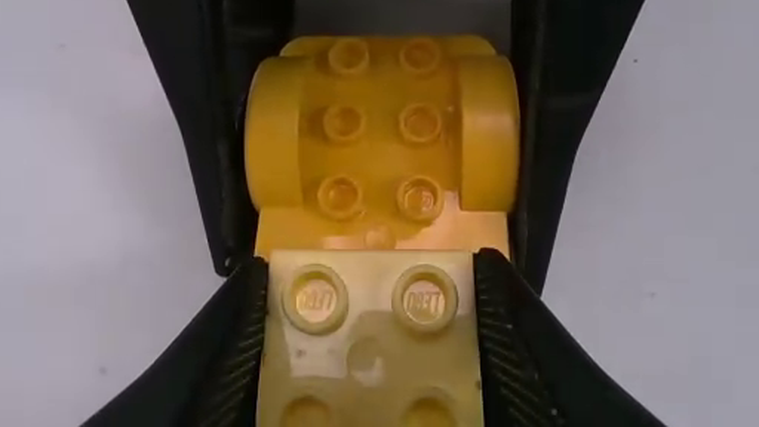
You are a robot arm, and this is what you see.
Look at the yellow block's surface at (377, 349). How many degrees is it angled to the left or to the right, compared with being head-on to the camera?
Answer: left by 3°
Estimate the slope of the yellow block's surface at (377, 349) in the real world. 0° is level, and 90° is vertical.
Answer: 8°
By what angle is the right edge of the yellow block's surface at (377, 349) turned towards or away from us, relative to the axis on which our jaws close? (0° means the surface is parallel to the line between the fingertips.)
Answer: towards by 4°
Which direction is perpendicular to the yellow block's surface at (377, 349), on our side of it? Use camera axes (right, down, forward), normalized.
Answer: x=-0.05, y=-0.13, z=-0.99
